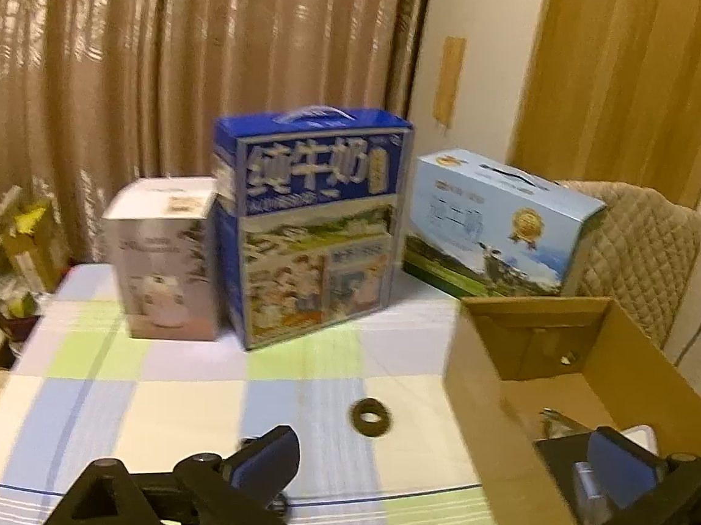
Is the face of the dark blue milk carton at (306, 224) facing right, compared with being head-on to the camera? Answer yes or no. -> Yes
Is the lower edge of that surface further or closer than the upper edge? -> Further
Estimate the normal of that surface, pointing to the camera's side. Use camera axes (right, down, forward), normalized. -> x=0.50, y=0.45, z=-0.74
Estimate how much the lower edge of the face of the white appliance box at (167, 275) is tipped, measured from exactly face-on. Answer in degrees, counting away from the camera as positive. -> 33
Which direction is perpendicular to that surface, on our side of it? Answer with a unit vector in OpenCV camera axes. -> x=0.05, y=0.49, z=-0.87
